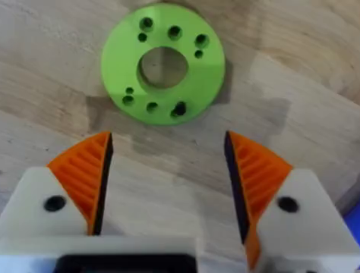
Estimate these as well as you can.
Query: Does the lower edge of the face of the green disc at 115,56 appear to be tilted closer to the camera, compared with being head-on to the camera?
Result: no
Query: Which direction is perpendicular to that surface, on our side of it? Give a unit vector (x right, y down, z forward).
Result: [0.05, 0.53, -0.85]
